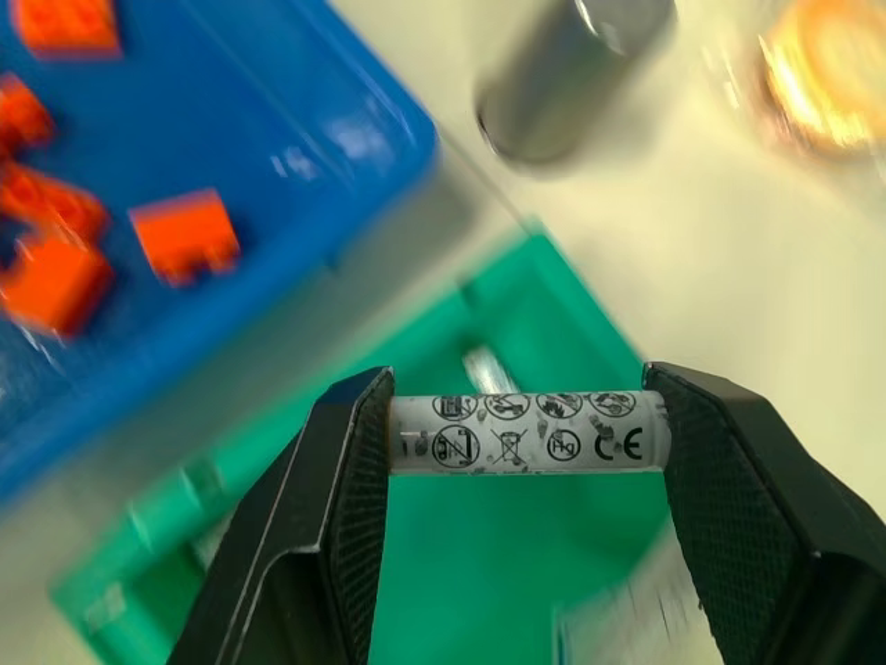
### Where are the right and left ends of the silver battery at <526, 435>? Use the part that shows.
<670, 432> and <391, 437>

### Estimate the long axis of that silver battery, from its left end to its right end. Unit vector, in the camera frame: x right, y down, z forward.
(1.00, -0.02, -0.03)

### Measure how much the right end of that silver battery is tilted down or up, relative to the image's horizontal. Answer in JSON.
{"direction": "up", "degrees": 1}

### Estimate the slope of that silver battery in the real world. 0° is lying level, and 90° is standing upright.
21°

